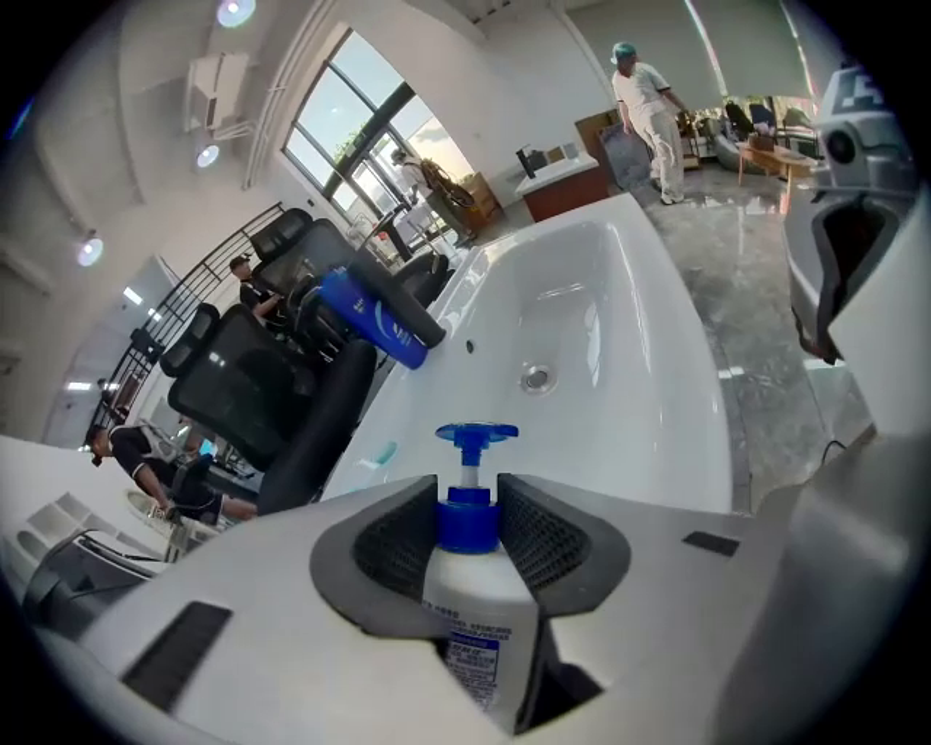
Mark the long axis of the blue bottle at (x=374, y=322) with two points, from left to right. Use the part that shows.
(x=323, y=279) and (x=422, y=362)
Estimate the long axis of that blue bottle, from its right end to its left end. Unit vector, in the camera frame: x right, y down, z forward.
x=-0.58, y=-0.54, z=-0.61
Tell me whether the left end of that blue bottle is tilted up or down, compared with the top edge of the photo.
Up.
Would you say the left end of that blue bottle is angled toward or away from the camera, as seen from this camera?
Toward the camera.
